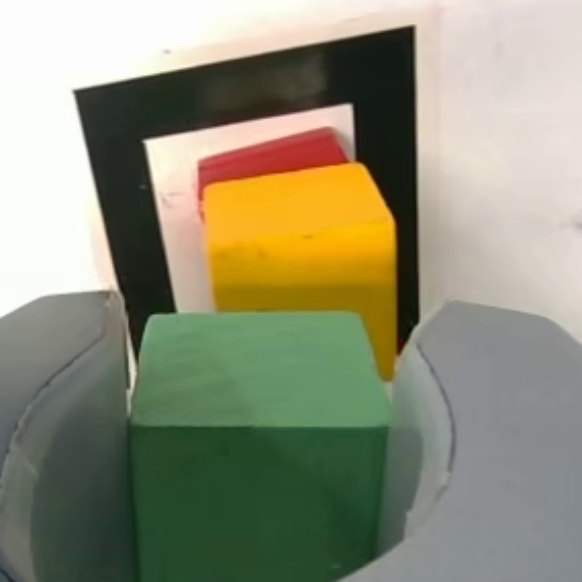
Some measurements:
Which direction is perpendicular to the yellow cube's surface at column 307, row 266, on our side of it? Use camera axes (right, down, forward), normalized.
(0.05, 0.39, -0.92)
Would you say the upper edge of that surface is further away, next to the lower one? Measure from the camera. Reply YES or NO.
NO
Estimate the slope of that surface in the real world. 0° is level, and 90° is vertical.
5 degrees
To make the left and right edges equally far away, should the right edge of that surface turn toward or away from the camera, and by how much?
turn it 4 degrees toward the camera
